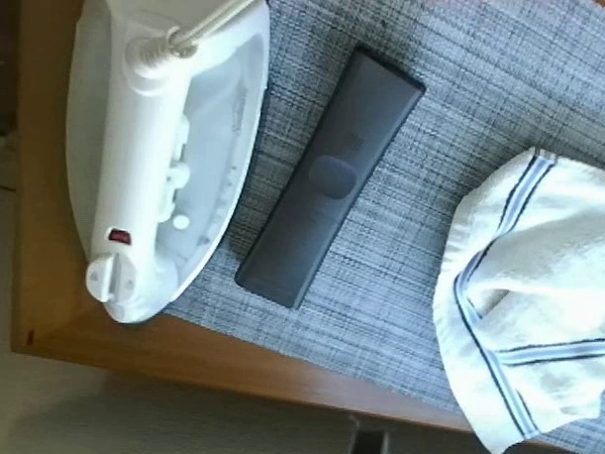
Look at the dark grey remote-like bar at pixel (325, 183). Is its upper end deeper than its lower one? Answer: nope
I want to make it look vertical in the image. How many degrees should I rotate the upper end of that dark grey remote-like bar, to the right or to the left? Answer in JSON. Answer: {"turn": "left", "degrees": 29}
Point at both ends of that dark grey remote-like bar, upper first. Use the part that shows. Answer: (392, 64) and (261, 297)
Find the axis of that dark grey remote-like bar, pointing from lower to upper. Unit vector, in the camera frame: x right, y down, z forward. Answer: (0.46, -0.80, -0.37)
